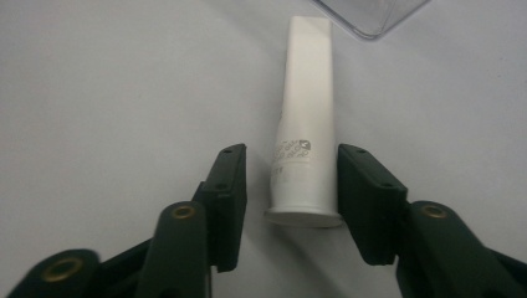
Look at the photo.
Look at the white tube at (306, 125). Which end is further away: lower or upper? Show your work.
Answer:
Ends: upper (309, 16); lower (303, 226)
Axis, lower to upper (right, down, forward): x=0.10, y=-0.89, z=0.44
Result: Upper
